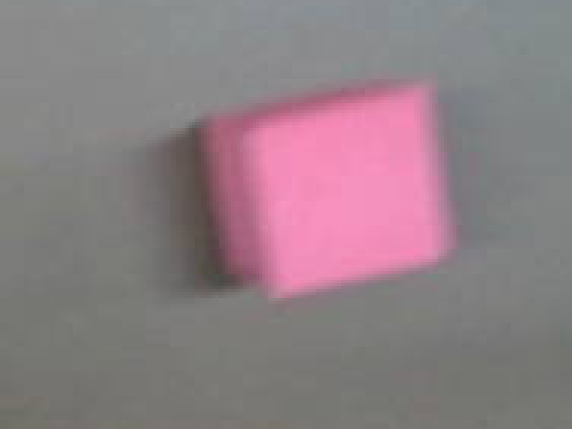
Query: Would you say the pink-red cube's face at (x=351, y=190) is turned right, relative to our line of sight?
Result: Yep
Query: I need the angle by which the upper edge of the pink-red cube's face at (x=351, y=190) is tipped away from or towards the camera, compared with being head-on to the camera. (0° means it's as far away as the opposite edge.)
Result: 6 degrees towards
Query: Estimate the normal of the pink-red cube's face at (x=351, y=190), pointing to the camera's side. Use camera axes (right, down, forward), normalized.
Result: (0.28, 0.12, -0.95)
